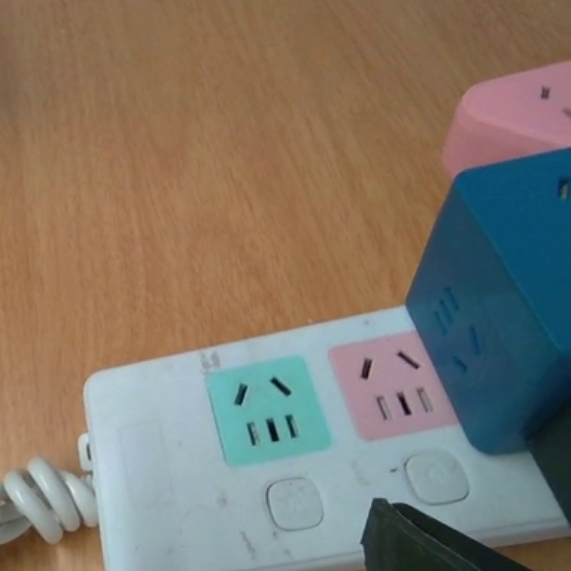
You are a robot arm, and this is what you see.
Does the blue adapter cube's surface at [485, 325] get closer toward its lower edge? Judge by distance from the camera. no
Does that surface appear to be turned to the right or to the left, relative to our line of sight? left
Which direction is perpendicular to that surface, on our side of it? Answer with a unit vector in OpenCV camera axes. (-0.96, 0.19, -0.20)
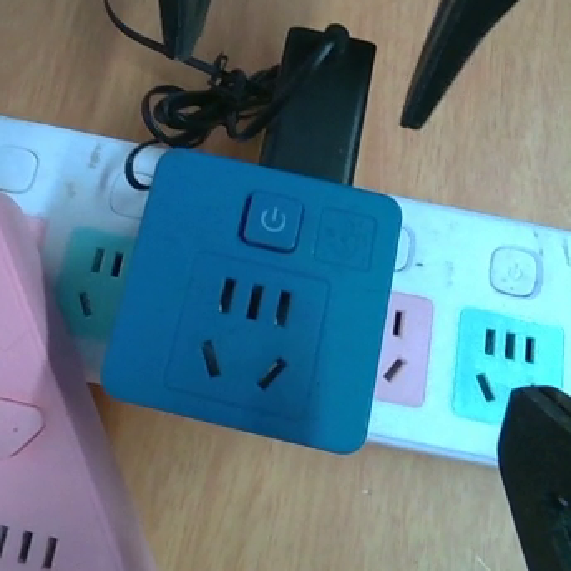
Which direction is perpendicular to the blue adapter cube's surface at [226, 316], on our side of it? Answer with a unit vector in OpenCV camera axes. (0.11, -0.14, -0.98)
